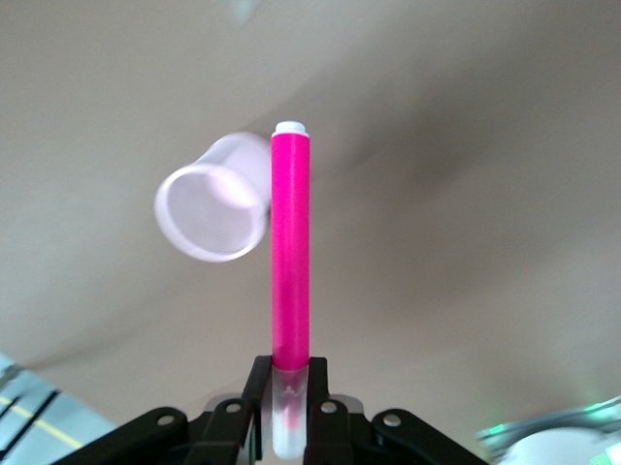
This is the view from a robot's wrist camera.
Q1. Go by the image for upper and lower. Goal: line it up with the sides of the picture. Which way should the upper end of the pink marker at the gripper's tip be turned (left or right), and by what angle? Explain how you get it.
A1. Ends: upper (289, 121); lower (291, 370)
Result: Turn it right by 1 deg

